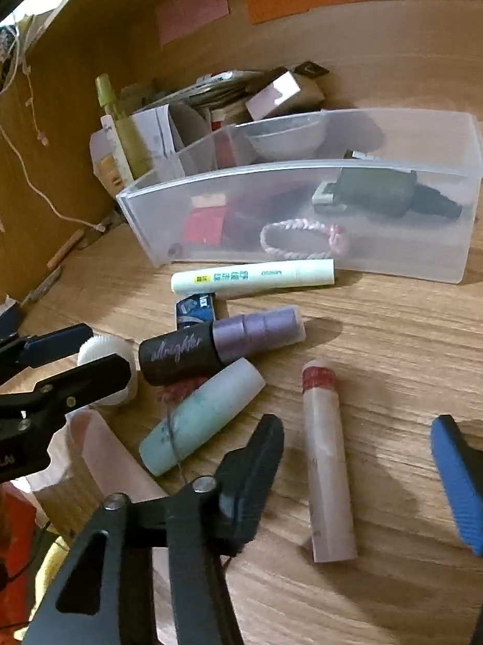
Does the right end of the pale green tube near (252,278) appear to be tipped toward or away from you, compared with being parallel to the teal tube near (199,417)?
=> toward
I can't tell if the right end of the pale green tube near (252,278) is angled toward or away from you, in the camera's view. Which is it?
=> toward
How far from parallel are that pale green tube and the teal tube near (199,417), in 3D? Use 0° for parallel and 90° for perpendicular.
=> 43°
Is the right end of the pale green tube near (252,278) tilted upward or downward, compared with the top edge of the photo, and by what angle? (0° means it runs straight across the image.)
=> up by 6°
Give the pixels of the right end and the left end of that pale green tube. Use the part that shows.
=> (334,272) and (170,288)
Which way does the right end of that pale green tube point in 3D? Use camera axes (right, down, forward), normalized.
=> x=0.94, y=-0.06, z=-0.34
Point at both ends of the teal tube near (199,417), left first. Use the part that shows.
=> (143,466) and (256,370)
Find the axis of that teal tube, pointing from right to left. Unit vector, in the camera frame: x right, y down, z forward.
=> x=-0.80, y=0.58, z=-0.17
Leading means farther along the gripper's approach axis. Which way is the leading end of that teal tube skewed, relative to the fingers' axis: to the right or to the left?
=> right
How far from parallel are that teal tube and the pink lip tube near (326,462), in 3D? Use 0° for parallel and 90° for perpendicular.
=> 51°
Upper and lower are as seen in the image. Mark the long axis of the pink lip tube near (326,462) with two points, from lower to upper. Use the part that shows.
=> (336,562) and (318,360)
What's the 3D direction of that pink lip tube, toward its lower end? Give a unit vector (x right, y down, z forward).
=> x=-0.10, y=0.78, z=-0.62
